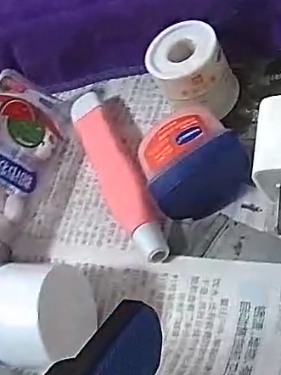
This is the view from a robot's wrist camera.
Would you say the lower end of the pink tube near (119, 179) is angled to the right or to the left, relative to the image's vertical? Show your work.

Ends: lower (163, 260); upper (79, 96)
Result: To the right.

